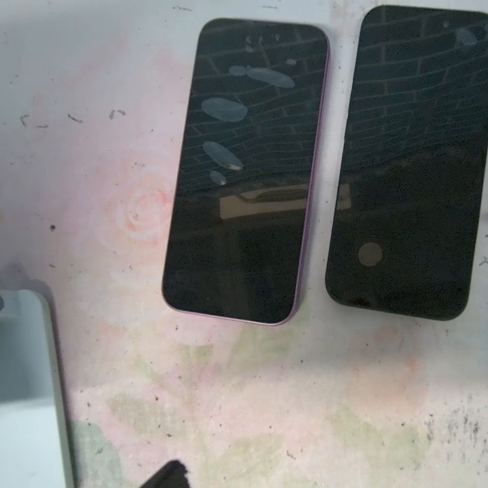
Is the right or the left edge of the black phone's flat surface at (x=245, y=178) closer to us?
Right.
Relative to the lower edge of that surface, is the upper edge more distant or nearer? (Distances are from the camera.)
More distant.
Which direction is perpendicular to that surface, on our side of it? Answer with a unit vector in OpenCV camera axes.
(-0.34, -0.18, -0.92)
